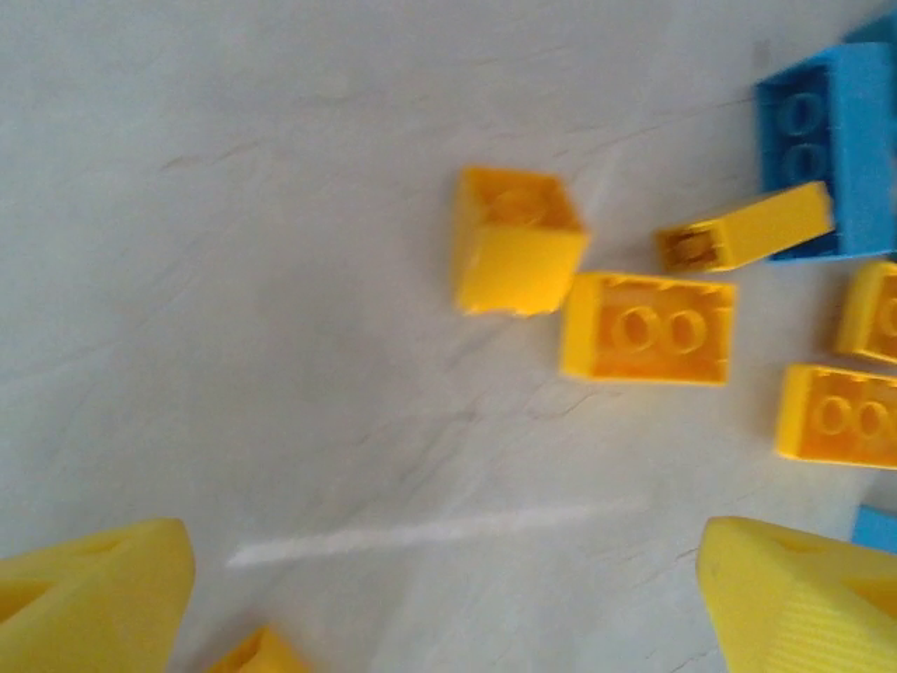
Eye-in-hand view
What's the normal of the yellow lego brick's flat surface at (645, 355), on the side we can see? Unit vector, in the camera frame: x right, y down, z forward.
[0.26, -0.01, -0.97]
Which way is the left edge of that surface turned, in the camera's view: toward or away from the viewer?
toward the viewer
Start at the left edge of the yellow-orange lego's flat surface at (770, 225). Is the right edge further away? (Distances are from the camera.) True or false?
true
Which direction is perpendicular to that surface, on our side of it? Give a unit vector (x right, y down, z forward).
[0.25, 0.07, -0.97]
